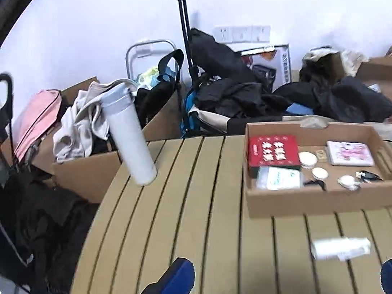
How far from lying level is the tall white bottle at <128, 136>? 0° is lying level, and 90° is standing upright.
89 degrees

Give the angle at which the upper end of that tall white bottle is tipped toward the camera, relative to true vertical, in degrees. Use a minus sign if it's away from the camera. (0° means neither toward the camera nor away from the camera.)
0

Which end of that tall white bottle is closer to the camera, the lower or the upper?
The upper end

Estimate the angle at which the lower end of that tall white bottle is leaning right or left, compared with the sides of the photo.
Right by 20 degrees

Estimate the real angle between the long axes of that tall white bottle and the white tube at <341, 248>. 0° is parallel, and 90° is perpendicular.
87 degrees

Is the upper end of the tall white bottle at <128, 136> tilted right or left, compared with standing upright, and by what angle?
Right by 1 degree

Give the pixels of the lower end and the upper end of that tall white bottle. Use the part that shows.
<148, 184> and <113, 86>

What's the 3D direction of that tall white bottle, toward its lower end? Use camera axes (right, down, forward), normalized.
(0.19, 0.81, 0.55)

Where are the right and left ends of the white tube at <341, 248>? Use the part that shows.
<371, 246> and <311, 250>

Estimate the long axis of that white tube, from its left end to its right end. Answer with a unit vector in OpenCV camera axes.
(0.97, 0.00, -0.25)

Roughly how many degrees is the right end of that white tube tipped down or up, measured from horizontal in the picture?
Up by 4 degrees

